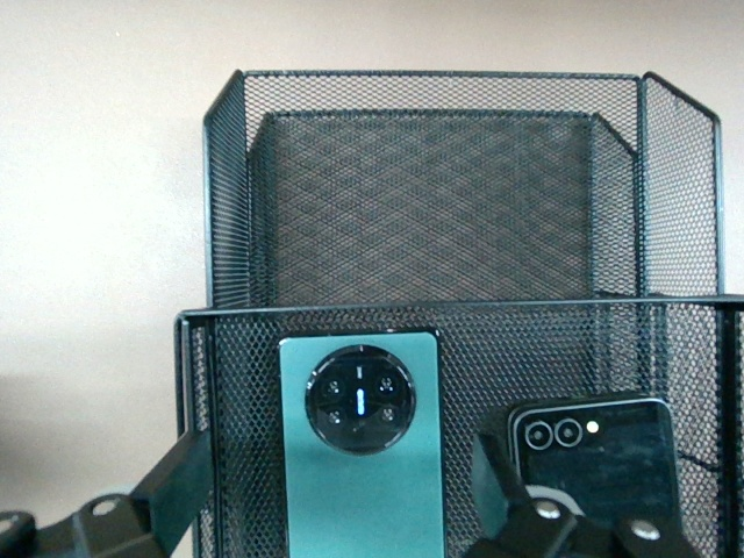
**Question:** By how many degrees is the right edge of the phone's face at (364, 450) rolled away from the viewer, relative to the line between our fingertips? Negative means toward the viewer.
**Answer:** 1

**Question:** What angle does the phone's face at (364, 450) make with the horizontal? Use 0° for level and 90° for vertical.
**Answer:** 3°

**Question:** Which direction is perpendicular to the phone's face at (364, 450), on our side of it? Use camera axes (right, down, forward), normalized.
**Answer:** [0.01, 0.04, -1.00]

